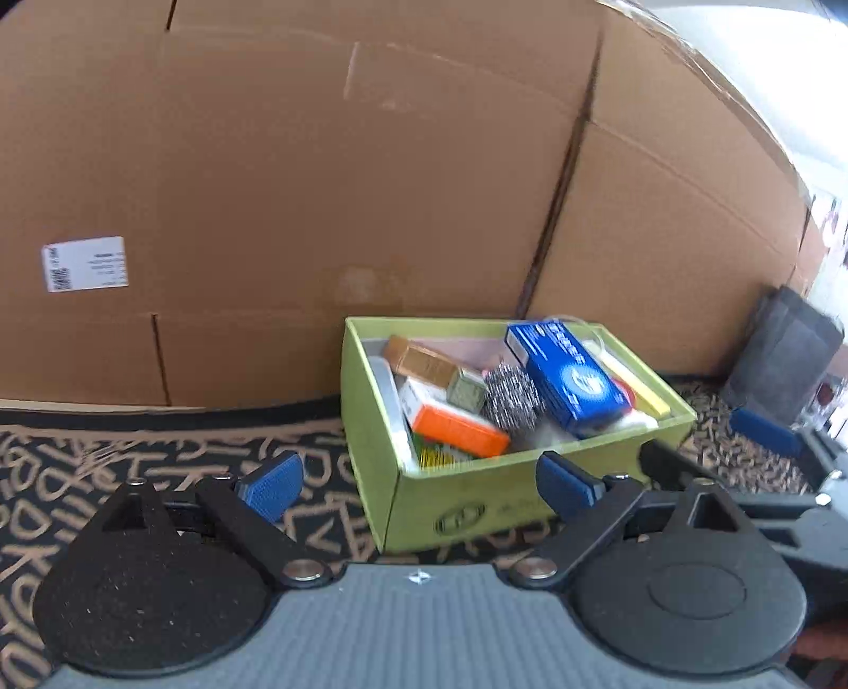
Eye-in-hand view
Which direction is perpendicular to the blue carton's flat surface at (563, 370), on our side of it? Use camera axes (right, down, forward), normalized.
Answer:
(0.11, -0.80, -0.59)
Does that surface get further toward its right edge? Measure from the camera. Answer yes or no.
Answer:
Yes.
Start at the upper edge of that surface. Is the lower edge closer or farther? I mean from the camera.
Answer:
Closer.
